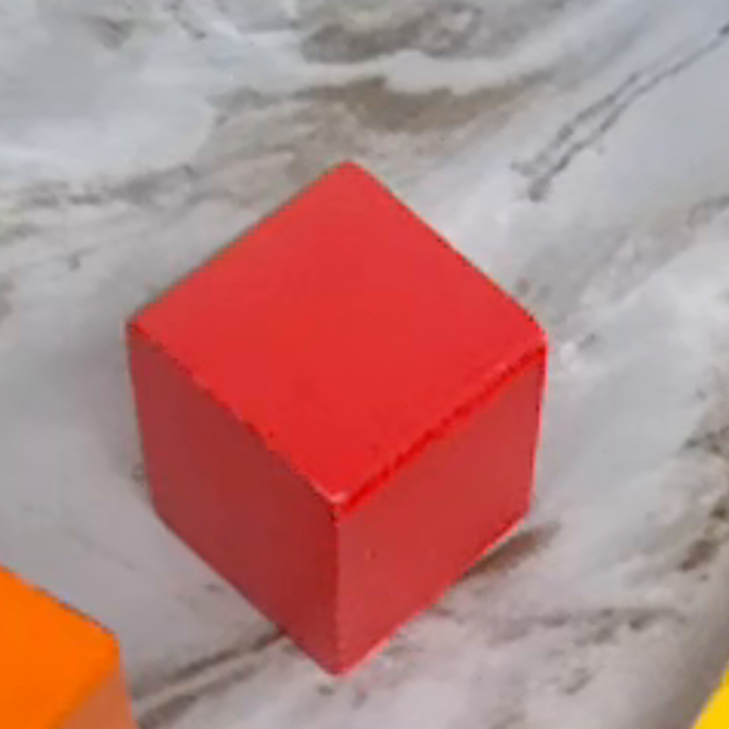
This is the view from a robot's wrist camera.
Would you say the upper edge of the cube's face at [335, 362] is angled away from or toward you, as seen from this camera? away from me
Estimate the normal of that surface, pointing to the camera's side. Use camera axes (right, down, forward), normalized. x=-0.01, y=-0.62, z=-0.79
